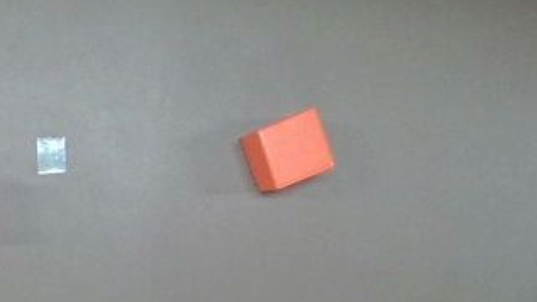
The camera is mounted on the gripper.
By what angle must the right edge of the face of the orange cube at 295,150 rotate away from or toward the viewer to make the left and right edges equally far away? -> Turn it toward the viewer by 18°.
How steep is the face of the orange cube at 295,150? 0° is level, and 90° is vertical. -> 3°.
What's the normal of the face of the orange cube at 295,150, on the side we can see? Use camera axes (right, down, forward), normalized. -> (0.27, -0.04, -0.96)
